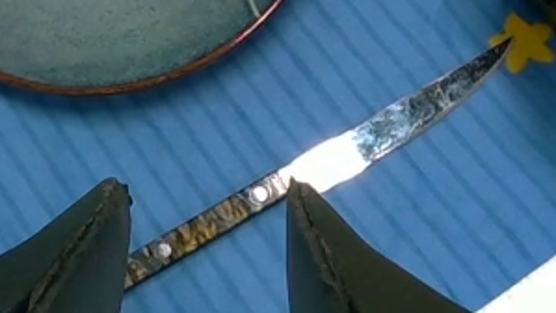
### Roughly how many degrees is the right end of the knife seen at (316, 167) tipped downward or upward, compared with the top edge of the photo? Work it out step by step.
Ends: right (520, 55); left (118, 274)
Result: up by 29°

